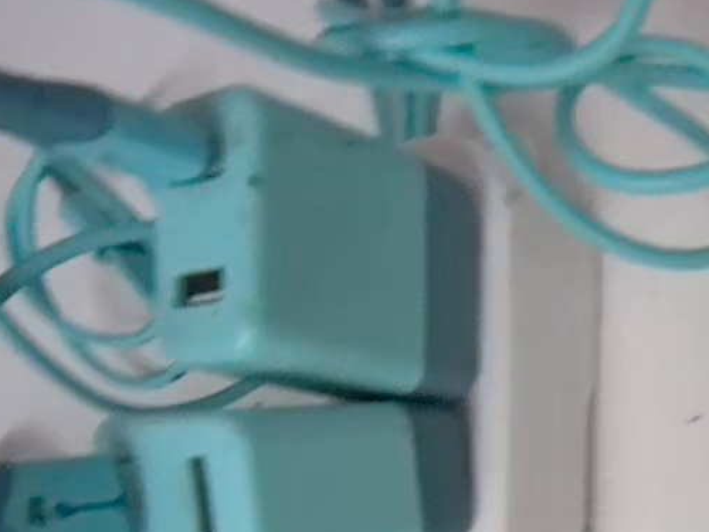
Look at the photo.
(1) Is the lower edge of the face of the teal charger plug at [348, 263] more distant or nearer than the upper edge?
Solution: nearer
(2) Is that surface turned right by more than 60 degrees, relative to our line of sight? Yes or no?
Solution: no
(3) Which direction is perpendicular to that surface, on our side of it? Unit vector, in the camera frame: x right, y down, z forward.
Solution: x=0.58, y=-0.15, z=-0.80
